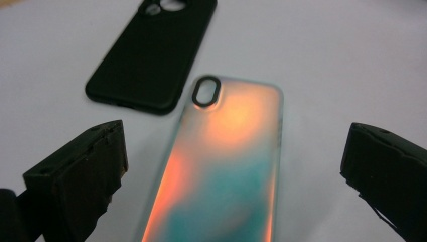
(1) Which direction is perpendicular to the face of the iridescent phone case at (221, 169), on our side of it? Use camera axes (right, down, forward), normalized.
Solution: x=0.02, y=-0.49, z=-0.87
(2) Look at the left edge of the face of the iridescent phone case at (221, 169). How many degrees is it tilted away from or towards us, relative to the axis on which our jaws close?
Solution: 1 deg towards us
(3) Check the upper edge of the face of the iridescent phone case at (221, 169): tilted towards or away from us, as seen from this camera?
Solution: away from us
